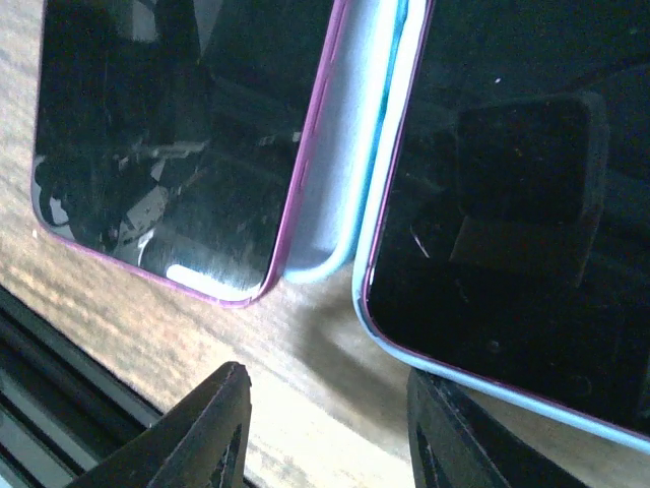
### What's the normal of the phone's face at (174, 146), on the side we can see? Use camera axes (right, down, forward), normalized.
x=-0.27, y=0.15, z=-0.95

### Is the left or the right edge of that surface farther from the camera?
Left

